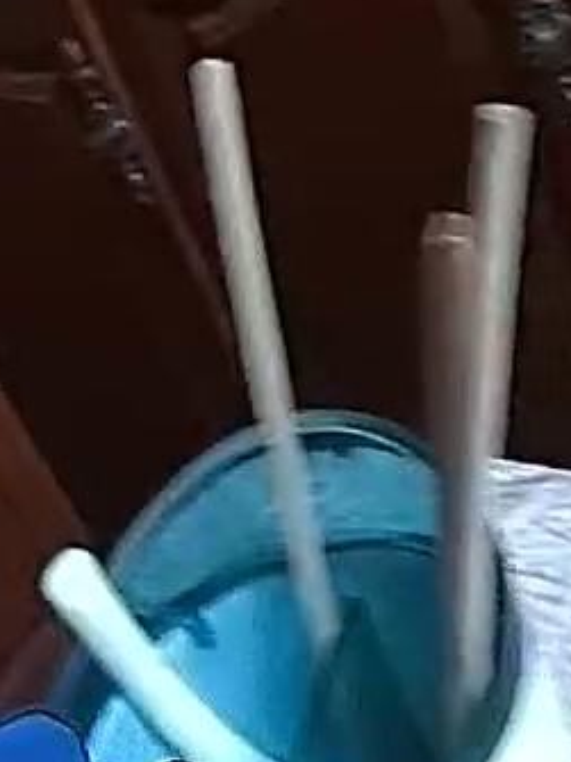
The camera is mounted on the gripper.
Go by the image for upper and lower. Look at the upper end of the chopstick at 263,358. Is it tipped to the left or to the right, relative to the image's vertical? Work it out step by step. Ends: upper 213,56; lower 331,658
Result: To the left
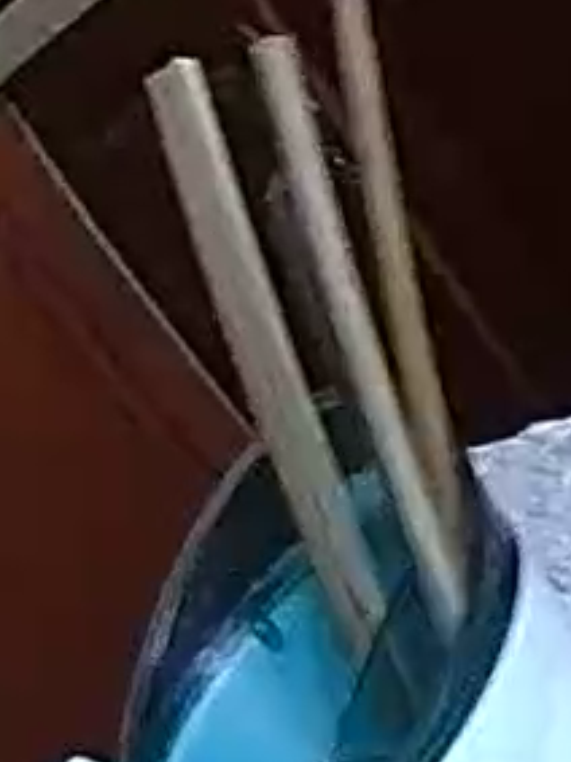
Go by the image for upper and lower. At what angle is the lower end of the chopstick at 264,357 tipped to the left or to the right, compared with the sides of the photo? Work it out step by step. Ends: lower 377,648; upper 173,59
Result: 19 degrees to the right
